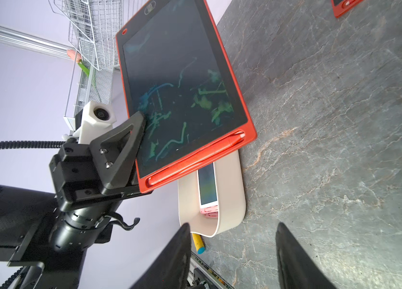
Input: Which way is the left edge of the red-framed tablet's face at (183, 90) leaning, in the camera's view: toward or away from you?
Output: away
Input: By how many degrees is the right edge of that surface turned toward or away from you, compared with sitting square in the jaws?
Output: 24 deg toward
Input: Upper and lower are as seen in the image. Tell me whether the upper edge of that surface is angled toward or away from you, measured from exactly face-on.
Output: away
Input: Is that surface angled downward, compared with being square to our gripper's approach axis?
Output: no
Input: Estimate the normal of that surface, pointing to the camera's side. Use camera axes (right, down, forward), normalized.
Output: (-0.57, -0.11, -0.81)
